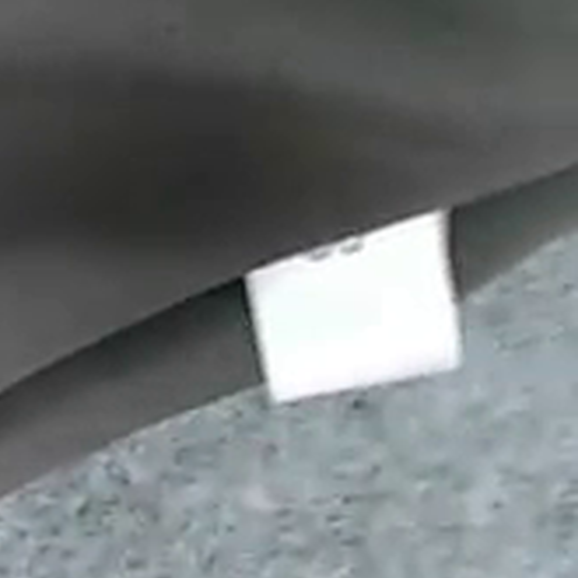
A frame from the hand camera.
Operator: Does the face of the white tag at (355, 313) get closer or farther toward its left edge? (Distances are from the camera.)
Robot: closer
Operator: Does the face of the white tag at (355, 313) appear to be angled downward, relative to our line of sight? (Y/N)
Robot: Y
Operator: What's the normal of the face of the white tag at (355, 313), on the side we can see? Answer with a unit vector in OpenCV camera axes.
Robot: x=0.44, y=0.48, z=-0.76
